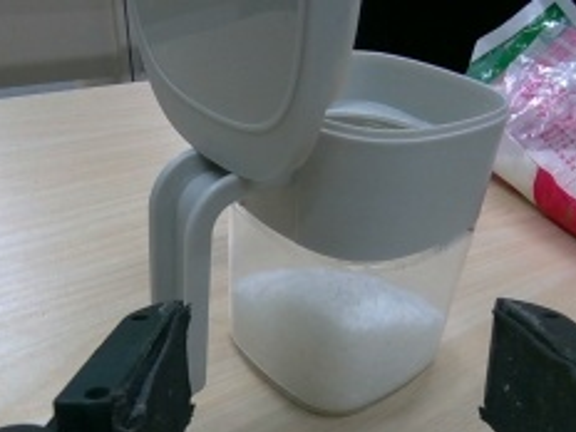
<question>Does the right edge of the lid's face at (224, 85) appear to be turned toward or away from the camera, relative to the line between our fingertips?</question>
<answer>toward</answer>
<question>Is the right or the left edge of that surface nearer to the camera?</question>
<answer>right</answer>
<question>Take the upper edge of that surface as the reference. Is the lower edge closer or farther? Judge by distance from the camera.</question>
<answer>farther</answer>
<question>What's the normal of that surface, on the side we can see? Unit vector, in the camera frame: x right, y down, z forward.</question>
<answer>(-0.75, 0.29, -0.59)</answer>
